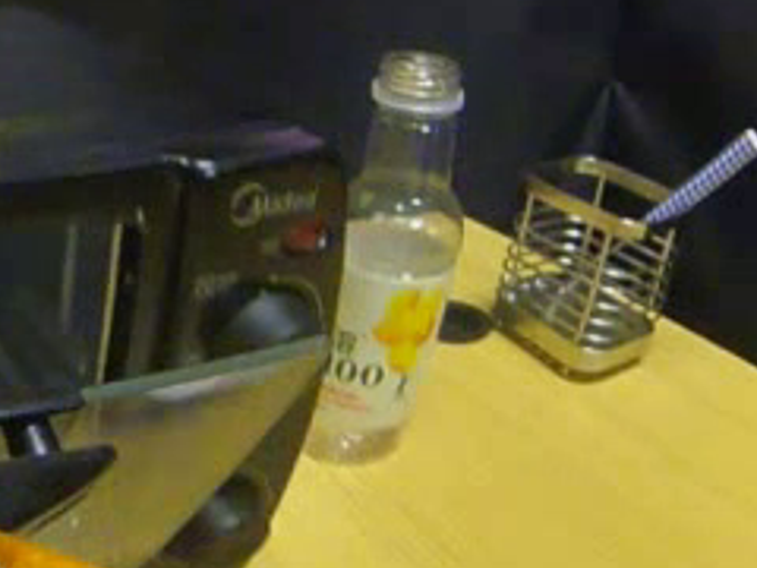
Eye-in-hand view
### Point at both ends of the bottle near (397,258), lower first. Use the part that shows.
(348,462) and (421,51)

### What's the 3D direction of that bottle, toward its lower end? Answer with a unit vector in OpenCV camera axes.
[-0.15, 0.95, 0.28]

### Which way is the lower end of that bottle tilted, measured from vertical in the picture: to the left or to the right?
Left

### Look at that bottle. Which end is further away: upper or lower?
Lower

